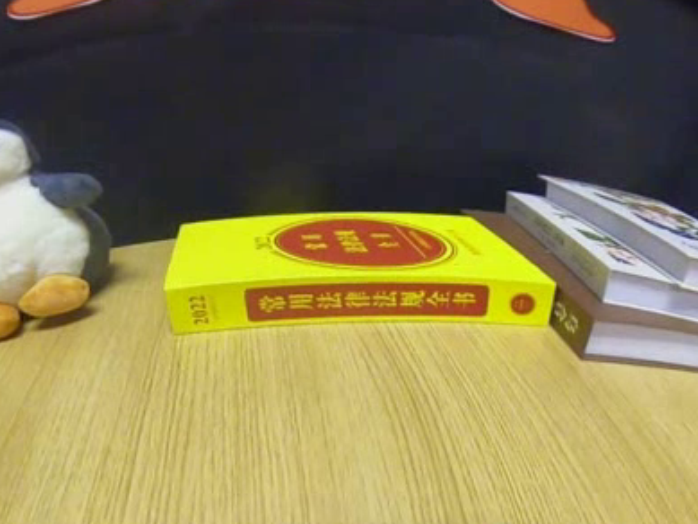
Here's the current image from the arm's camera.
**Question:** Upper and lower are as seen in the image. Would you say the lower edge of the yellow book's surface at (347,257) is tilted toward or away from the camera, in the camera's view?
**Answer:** Toward

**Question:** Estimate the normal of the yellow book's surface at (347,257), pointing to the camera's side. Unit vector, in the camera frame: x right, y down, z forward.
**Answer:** x=0.00, y=-0.93, z=-0.37

